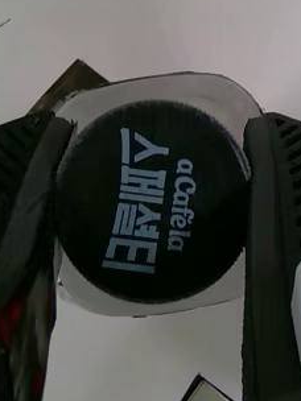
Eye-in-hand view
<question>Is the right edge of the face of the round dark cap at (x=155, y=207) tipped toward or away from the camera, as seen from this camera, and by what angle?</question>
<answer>Toward the camera by 1°.</answer>
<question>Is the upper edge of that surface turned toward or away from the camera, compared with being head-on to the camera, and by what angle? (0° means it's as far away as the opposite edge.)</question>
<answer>0°.</answer>
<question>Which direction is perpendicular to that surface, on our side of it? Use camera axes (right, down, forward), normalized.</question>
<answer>(-0.03, -0.01, -1.00)</answer>
